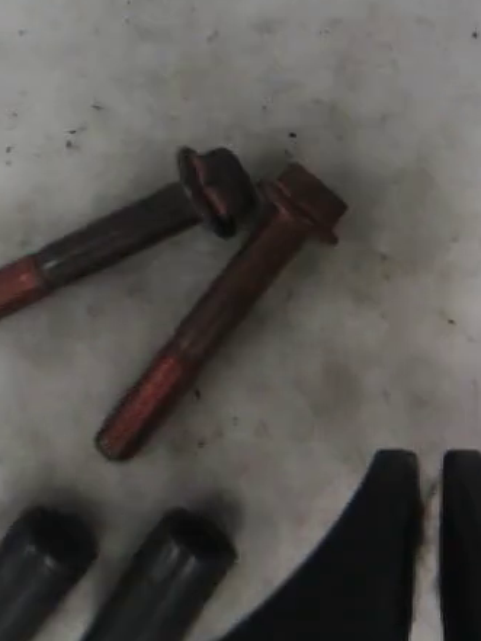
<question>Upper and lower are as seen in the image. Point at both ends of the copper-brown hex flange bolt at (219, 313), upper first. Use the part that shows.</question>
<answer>(323, 183) and (103, 455)</answer>
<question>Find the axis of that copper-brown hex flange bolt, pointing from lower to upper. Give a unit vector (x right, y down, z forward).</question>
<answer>[0.61, -0.78, -0.17]</answer>
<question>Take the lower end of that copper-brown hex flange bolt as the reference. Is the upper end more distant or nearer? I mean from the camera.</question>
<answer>nearer</answer>
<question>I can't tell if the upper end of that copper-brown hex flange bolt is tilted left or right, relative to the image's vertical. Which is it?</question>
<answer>right</answer>
